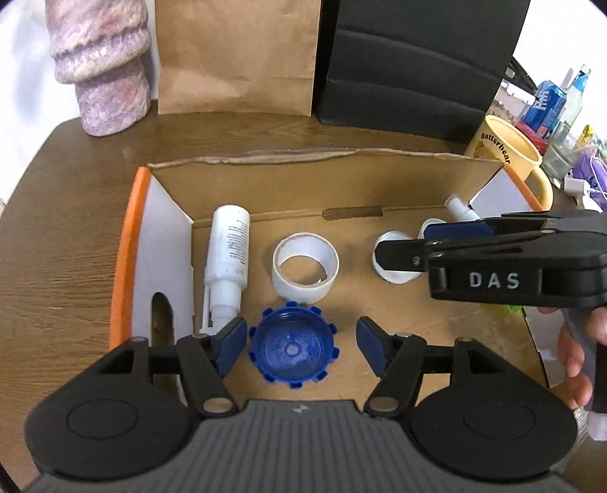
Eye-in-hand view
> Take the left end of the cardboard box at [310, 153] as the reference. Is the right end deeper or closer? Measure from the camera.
deeper
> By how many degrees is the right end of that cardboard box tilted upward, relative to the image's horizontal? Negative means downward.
2
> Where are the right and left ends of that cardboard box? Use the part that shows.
[473, 158] and [147, 172]
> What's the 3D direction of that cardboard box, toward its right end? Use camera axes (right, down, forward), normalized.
[0.97, -0.12, 0.20]
